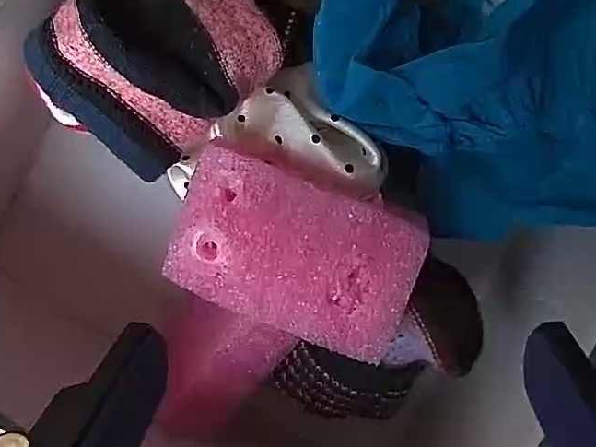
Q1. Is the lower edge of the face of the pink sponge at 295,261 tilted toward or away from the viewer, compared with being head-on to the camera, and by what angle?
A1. 13 degrees away

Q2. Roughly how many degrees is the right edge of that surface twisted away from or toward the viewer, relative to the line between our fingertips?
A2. 1 degree away

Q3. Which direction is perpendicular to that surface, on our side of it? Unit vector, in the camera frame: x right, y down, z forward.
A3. [-0.05, 0.16, -0.99]

